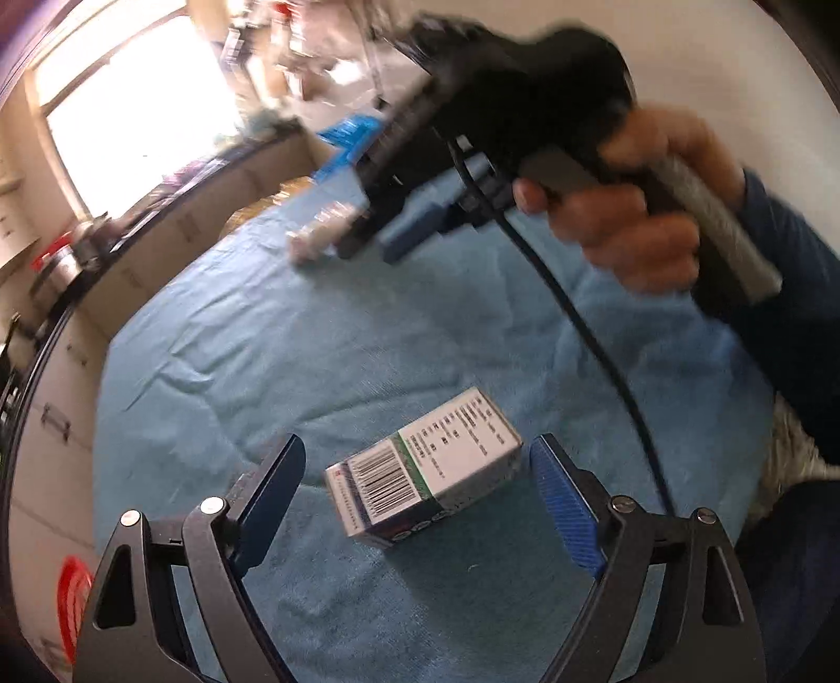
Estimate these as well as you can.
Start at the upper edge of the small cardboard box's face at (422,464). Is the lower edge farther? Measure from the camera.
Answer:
no
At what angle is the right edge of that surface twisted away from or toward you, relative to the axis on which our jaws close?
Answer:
toward by 15°
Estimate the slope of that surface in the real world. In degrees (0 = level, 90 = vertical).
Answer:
1°
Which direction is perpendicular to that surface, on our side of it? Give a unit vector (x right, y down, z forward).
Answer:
[-0.25, -0.67, -0.70]
